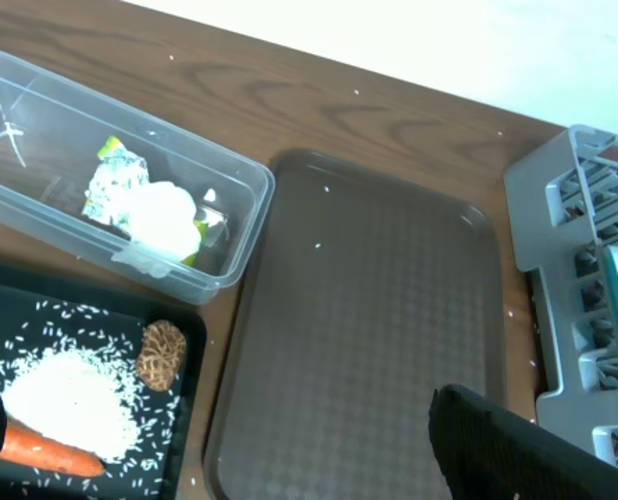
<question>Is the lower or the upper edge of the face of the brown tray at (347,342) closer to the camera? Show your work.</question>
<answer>Normal (right, down, forward): x=0.36, y=-0.40, z=-0.84
Result: Lower.</answer>
